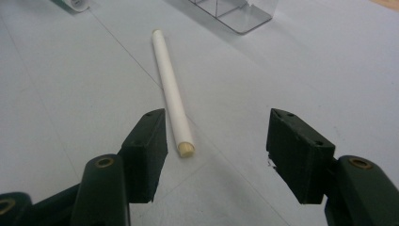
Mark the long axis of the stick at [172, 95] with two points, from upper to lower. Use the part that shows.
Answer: [156, 29] and [188, 157]
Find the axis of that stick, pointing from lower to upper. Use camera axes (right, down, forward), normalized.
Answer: [-0.26, -0.79, 0.55]
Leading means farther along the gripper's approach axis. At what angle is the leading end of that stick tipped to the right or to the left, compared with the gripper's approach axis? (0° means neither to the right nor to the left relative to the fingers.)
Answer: to the left by 19°
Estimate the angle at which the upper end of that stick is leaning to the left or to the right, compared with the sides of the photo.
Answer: to the left by 14°
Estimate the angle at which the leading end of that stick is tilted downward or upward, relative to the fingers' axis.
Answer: upward by 37°
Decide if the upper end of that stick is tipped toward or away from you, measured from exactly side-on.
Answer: away from me
